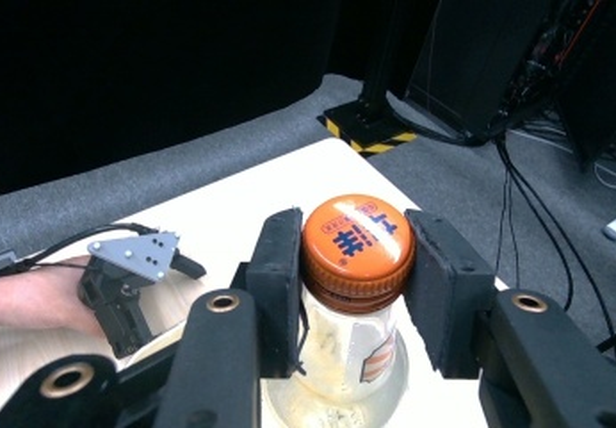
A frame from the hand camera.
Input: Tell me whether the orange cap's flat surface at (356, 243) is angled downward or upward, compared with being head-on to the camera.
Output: Up.
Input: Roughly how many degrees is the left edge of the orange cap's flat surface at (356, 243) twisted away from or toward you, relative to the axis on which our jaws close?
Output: 1° toward.
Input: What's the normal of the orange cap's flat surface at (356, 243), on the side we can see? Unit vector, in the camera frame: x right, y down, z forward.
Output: (0.00, -0.67, -0.74)
